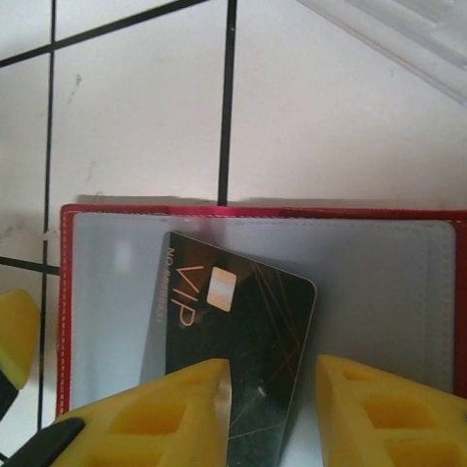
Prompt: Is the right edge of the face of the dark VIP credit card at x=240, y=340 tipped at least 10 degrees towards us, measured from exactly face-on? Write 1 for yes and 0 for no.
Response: 1

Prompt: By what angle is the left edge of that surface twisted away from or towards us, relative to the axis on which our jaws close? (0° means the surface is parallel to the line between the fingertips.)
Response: Away from us by 28 degrees

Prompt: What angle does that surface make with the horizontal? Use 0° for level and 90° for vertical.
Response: 2 degrees

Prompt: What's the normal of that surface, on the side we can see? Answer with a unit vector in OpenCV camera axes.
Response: x=-0.55, y=0.01, z=-0.83

